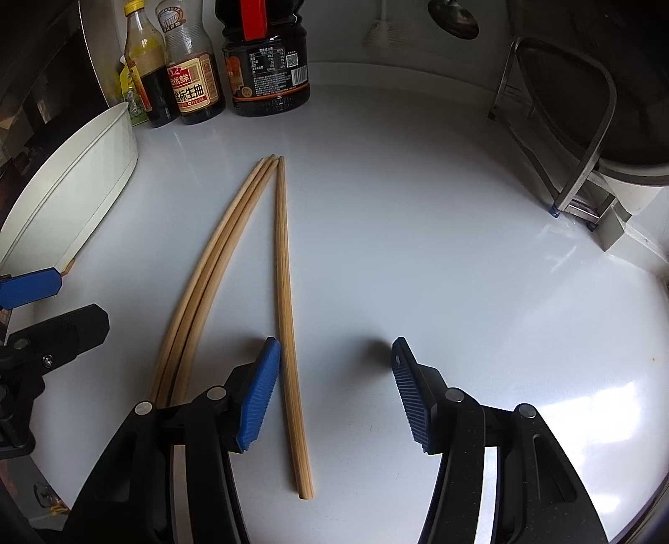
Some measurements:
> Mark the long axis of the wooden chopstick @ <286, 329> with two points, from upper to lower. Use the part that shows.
<282, 156> and <307, 499>
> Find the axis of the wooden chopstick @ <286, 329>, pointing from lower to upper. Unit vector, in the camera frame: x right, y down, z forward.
x=-0.13, y=-0.85, z=0.51
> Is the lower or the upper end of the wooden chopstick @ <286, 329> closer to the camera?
Lower
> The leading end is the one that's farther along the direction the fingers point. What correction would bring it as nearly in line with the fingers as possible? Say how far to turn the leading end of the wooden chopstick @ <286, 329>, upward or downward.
Turn it 47 degrees down
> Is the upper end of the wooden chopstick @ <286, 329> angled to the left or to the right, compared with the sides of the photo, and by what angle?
4 degrees left
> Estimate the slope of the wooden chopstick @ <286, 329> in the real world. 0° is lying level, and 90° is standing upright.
0 degrees
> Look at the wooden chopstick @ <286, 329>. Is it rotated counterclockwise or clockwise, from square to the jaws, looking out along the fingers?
CCW
